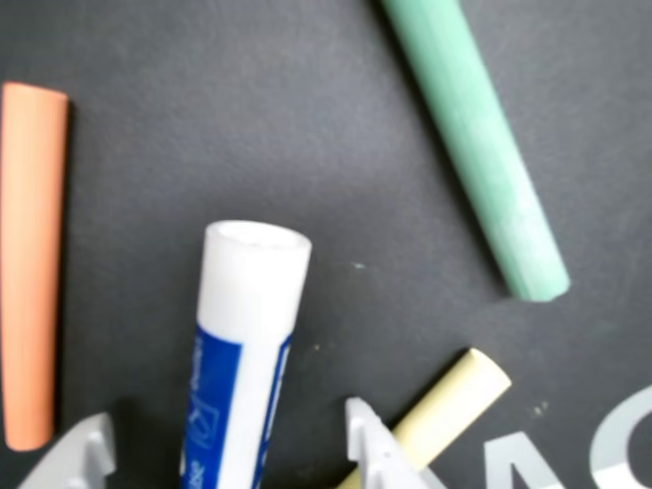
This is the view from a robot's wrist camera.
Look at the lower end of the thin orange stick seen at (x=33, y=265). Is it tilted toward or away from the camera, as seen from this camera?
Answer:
away
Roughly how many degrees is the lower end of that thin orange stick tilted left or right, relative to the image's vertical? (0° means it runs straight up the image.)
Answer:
2 degrees left
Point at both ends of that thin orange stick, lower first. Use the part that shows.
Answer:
(x=31, y=449) and (x=43, y=88)
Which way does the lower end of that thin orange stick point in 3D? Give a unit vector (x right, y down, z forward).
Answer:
(-0.26, 0.93, 0.25)
